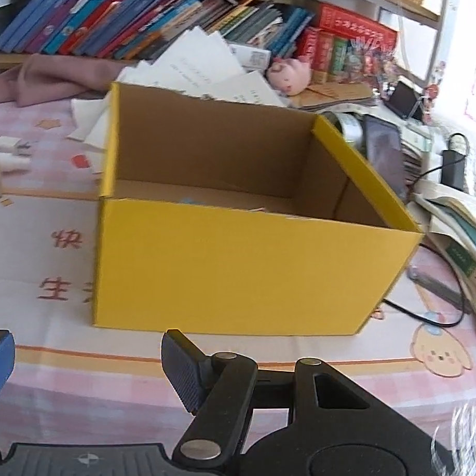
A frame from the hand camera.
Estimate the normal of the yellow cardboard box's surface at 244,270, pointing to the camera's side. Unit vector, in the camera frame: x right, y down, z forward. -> x=0.21, y=0.65, z=-0.73
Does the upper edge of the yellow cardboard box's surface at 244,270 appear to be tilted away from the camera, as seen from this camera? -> No
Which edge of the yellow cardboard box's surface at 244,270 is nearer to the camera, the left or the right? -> The left edge
